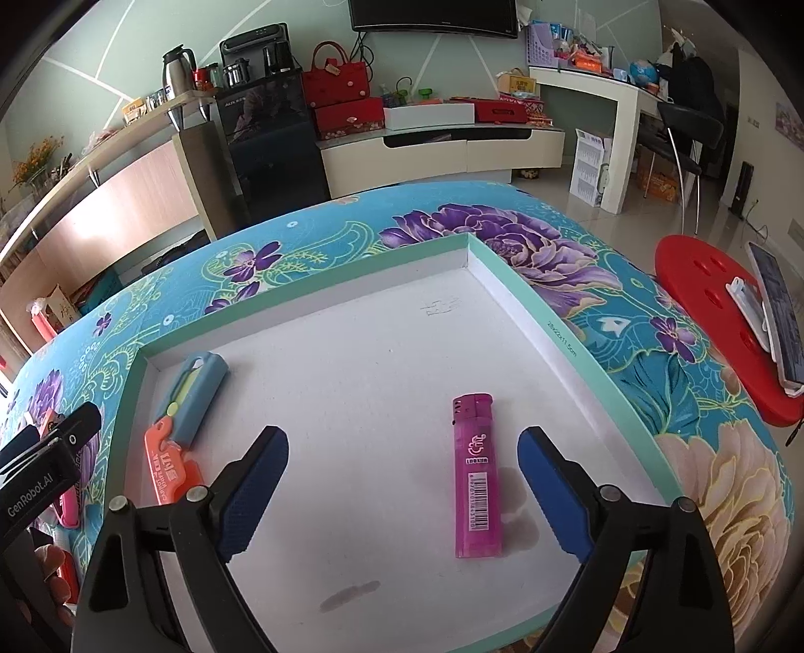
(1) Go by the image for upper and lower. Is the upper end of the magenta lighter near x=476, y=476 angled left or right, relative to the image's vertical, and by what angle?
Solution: left by 3°
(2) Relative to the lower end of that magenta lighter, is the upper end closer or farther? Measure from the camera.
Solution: farther
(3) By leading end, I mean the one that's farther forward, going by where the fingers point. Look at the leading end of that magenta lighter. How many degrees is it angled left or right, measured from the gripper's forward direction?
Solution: right by 3°
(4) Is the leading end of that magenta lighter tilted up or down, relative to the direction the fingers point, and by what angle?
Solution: up by 36°
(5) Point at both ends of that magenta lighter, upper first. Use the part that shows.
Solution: x=470, y=394 and x=479, y=557
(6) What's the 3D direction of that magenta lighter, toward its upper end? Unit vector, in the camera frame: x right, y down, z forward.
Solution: x=0.03, y=-0.73, z=0.68
